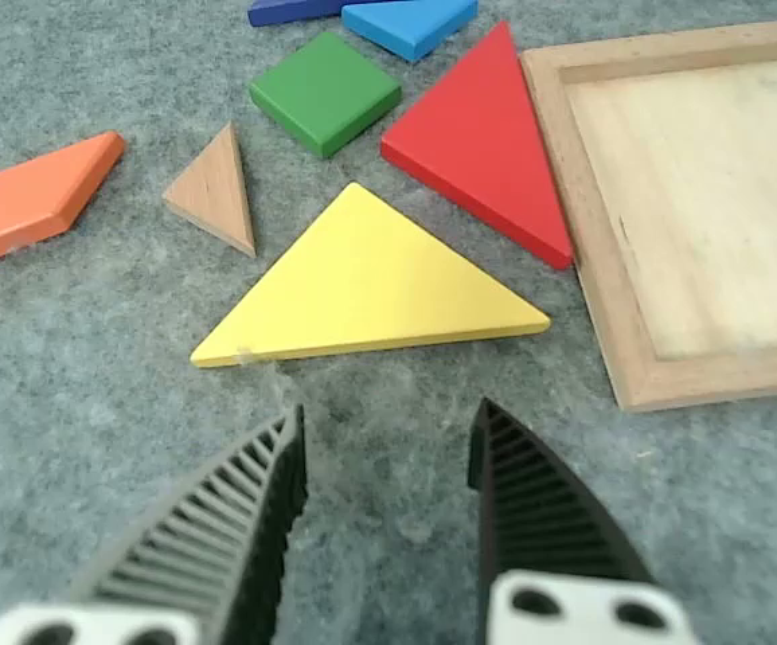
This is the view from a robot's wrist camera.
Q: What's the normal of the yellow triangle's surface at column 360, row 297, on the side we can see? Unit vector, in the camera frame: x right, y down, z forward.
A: x=-0.02, y=-0.42, z=-0.91
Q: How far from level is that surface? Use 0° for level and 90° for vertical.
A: 4°
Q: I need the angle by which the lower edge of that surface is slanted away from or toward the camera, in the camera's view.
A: Toward the camera by 27°
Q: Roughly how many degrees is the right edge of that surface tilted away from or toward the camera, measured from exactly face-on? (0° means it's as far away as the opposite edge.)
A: Toward the camera by 4°
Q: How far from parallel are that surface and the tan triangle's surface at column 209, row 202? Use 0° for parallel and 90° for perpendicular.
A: 5°
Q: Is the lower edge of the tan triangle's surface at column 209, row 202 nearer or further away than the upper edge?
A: Nearer
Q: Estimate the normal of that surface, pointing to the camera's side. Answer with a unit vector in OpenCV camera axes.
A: x=-0.05, y=-0.34, z=-0.94
